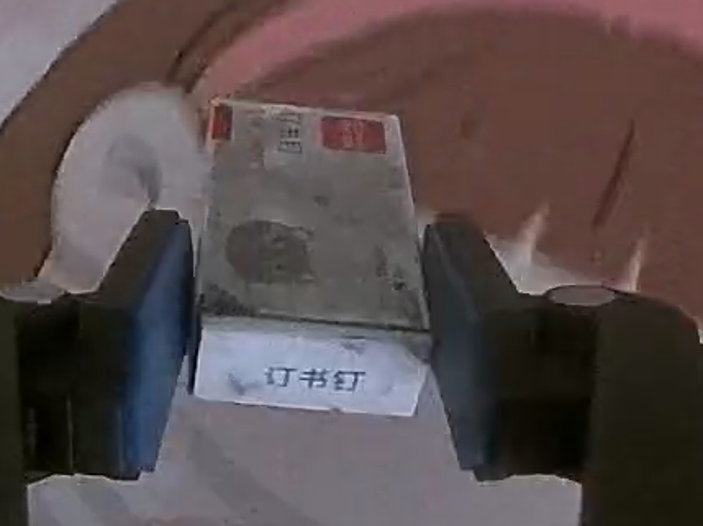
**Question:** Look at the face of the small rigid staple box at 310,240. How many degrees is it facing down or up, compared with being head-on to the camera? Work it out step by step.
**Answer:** Normal (right, down, forward): x=0.12, y=-0.73, z=-0.68
Result: Up by 48°

